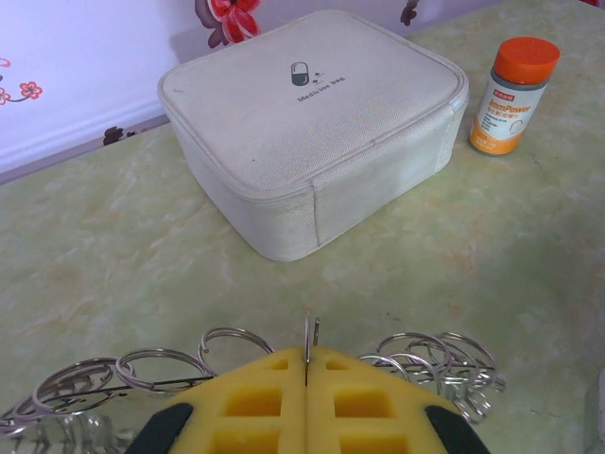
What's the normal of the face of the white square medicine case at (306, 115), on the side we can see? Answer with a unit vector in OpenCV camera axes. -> [-0.06, -0.57, -0.82]
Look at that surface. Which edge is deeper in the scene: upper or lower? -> The upper edge.
